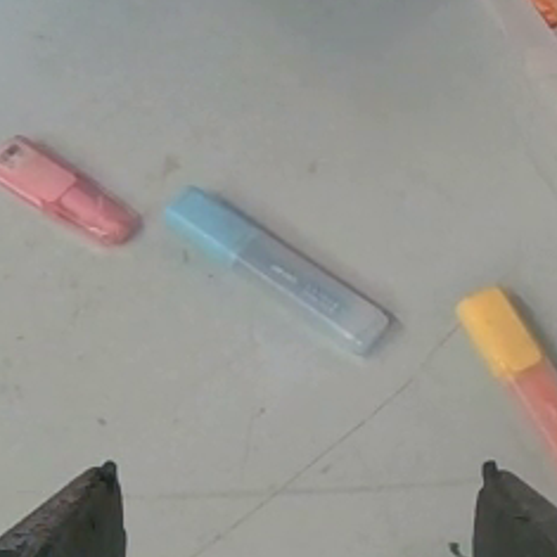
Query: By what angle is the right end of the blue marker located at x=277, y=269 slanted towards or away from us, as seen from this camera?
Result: Towards by 19 degrees
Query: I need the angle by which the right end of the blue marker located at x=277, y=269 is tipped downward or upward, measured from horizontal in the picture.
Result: Down by 33 degrees
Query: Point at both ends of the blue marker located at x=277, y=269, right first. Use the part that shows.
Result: x=382, y=336 and x=171, y=200
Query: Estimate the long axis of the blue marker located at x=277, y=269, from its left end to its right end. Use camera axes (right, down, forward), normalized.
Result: [0.80, 0.51, -0.32]
